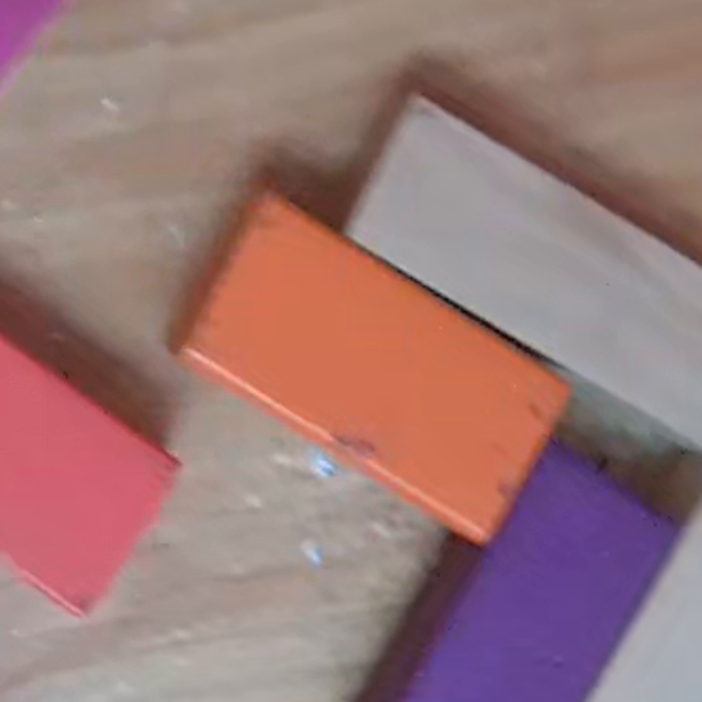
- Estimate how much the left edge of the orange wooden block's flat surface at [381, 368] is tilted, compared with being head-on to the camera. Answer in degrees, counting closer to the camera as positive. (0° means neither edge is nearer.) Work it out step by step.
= Normal (right, down, forward): (0.30, 0.05, -0.95)
Result: 18
